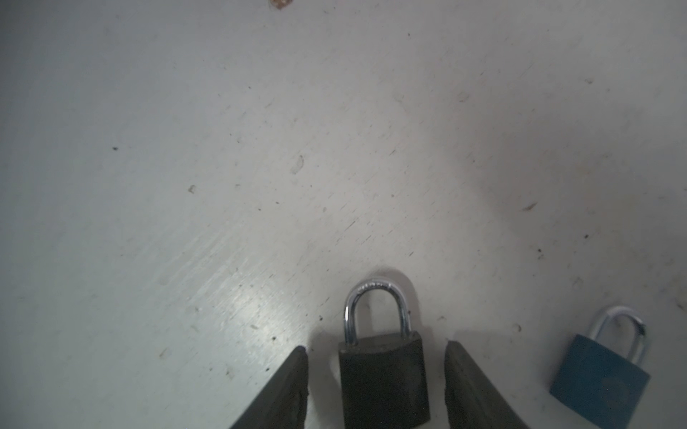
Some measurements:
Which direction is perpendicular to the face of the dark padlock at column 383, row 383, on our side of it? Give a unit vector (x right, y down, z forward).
x=-0.13, y=-0.12, z=-0.99
